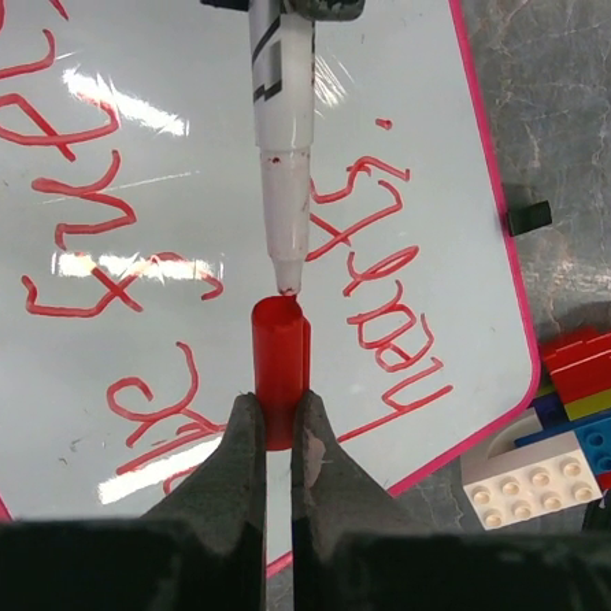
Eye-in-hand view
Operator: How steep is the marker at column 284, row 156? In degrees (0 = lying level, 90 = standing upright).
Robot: 16°
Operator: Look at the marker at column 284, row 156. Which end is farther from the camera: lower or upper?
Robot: Lower
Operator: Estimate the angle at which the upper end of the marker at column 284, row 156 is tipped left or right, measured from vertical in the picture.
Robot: 1° left
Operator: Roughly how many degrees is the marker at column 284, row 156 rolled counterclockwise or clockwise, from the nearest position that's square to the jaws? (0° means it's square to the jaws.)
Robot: 1° counterclockwise
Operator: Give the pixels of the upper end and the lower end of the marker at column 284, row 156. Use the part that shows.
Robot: column 280, row 0 and column 288, row 294
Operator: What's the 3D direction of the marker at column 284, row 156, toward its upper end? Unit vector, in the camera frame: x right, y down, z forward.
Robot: (-0.01, -0.83, -0.56)
